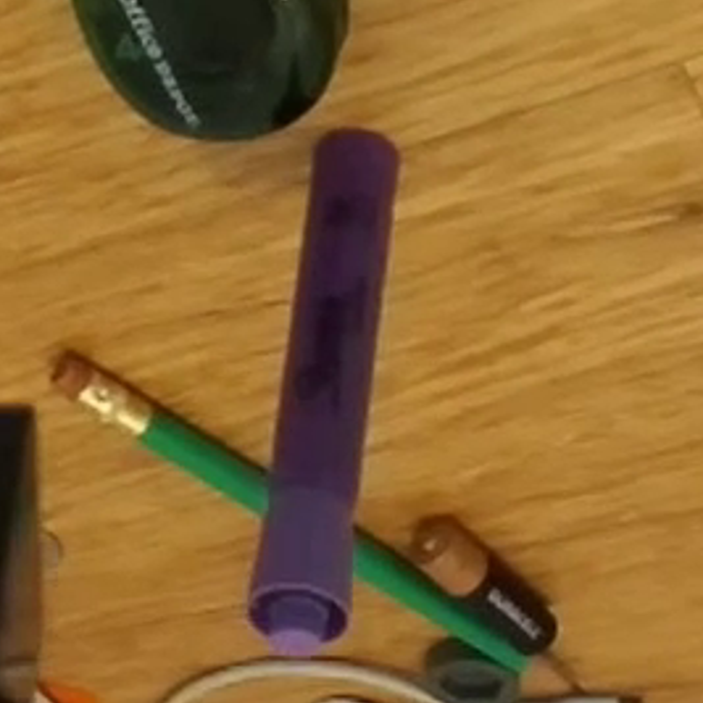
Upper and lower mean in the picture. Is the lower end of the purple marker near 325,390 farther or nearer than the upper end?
nearer
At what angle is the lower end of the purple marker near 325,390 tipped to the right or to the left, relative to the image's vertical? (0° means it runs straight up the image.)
left by 8°
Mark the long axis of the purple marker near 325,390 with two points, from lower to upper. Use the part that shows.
289,655 and 360,130
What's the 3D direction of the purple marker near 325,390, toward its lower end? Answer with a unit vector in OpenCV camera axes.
x=-0.09, y=0.69, z=-0.72
